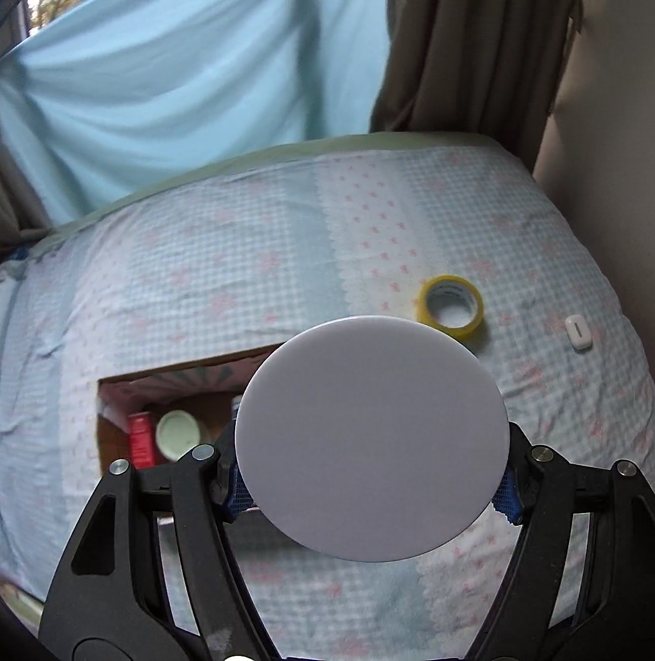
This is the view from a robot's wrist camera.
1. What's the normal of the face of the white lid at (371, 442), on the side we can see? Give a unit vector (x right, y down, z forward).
[-0.12, -0.08, -0.99]
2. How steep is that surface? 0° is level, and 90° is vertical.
20 deg
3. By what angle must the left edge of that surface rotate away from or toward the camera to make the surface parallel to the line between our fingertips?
turn it away from the camera by 1 deg
